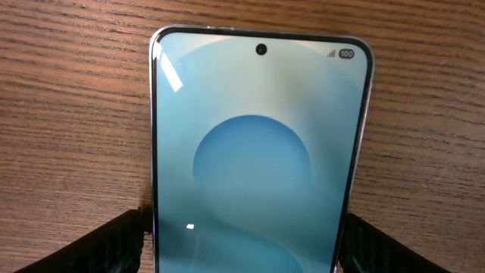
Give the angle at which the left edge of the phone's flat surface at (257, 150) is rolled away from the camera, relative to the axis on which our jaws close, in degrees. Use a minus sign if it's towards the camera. 0
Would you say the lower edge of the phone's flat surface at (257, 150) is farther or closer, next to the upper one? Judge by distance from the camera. Farther
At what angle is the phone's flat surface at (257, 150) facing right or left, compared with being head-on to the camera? Right by 4°
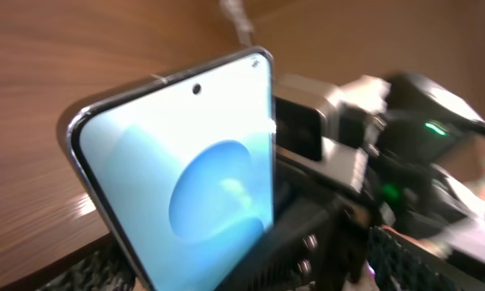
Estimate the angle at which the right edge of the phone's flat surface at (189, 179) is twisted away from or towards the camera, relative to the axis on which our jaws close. Away by 51°
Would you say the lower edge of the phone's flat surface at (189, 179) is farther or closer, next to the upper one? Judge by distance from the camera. Farther
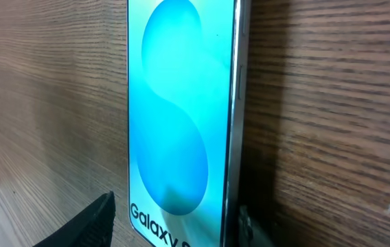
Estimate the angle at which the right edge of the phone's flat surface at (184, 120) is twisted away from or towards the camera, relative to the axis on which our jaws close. Towards by 43°
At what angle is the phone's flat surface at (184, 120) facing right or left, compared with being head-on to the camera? Left by 41°
